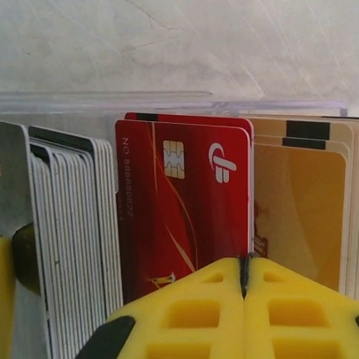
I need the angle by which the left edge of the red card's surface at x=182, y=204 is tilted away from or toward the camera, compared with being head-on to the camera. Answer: away from the camera by 51°
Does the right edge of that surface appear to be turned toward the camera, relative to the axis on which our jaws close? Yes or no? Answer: yes
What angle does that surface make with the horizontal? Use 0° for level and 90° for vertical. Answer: 64°
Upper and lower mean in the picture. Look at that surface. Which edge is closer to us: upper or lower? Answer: the upper edge
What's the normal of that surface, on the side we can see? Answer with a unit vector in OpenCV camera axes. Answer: (-0.77, 0.15, -0.62)
